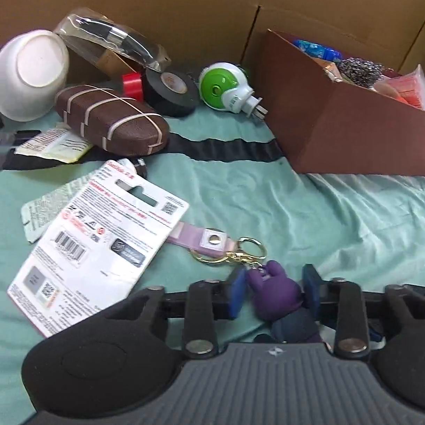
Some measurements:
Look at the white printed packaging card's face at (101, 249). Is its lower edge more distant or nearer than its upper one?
nearer
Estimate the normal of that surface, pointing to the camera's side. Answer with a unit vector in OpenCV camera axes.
(0.18, -0.60, -0.78)
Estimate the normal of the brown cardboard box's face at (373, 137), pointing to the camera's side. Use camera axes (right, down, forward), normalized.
(0.19, 0.79, -0.59)
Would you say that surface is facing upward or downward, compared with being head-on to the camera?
down
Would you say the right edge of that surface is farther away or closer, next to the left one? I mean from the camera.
farther away
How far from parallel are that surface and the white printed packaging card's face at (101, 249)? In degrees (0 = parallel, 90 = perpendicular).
89 degrees
